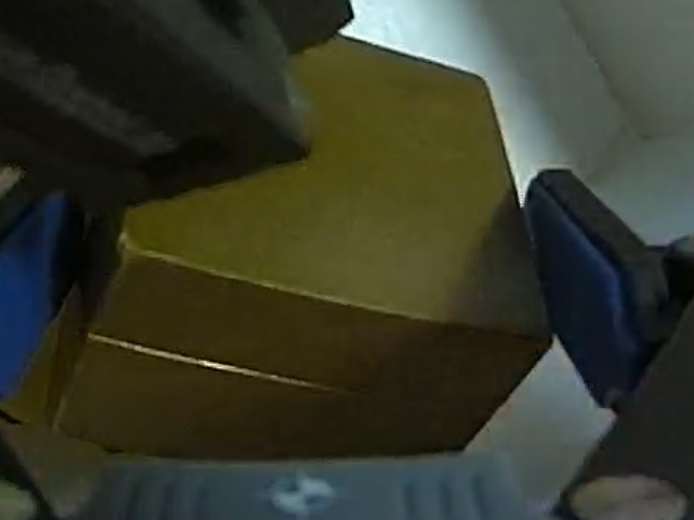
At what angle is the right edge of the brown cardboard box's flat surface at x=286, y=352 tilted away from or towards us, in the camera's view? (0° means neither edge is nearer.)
Away by 2 deg.
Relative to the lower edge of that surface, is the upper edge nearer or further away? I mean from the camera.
Nearer.
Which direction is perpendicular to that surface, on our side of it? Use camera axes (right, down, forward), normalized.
[0.07, 0.68, -0.73]
